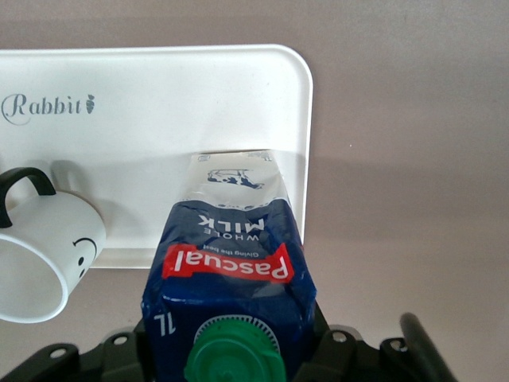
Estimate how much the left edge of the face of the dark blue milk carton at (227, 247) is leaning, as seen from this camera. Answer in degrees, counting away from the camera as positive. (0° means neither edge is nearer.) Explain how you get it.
Normal (right, down, forward): (0.05, -0.92, -0.39)
Result: 0
